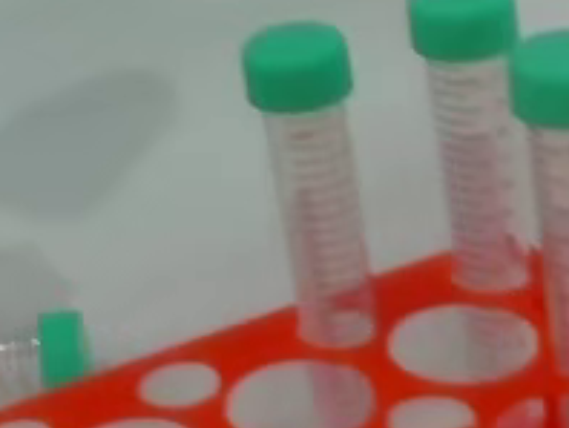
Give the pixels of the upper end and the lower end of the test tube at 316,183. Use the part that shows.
289,25 and 343,347

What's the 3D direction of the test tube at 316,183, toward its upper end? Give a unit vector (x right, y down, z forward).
x=-0.13, y=-0.78, z=-0.61

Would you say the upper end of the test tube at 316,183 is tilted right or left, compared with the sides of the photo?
Left

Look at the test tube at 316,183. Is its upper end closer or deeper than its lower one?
Closer

